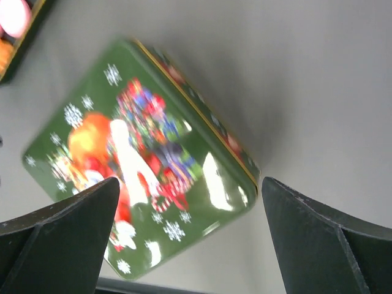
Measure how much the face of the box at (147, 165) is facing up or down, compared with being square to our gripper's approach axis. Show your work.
Normal (right, down, forward): [-0.27, 0.23, -0.93]
Fingers: [0.00, -0.76, 0.65]
Result: up by 36°
